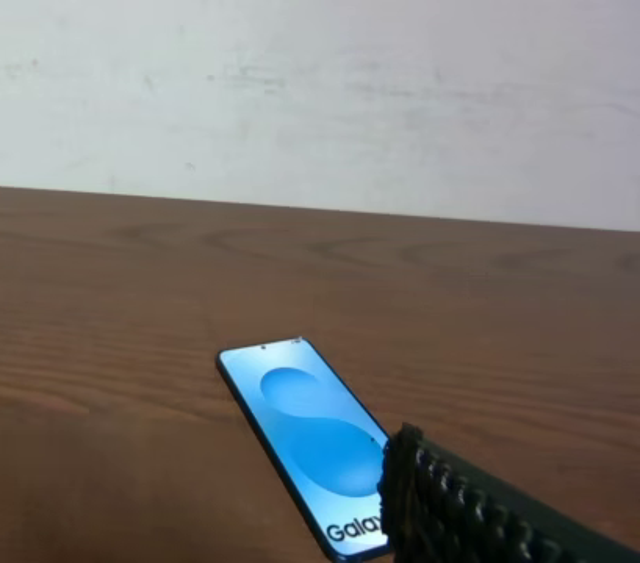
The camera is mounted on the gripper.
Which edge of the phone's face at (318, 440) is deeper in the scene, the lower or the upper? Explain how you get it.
Normal (right, down, forward): x=0.21, y=-0.84, z=-0.50
Result: the upper edge

